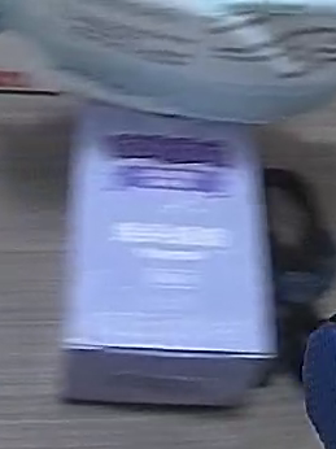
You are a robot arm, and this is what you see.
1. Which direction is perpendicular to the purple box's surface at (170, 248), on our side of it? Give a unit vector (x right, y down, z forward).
x=0.17, y=-0.53, z=-0.83
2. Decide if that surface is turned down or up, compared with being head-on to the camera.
up
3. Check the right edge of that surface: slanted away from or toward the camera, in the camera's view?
away
